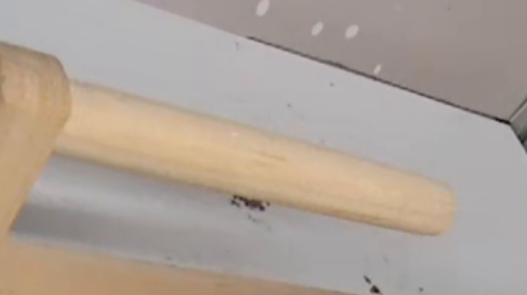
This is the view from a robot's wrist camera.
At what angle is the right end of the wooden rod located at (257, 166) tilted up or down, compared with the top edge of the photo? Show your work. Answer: Ends: right (453, 218); left (61, 114)
Result: Down by 15°.
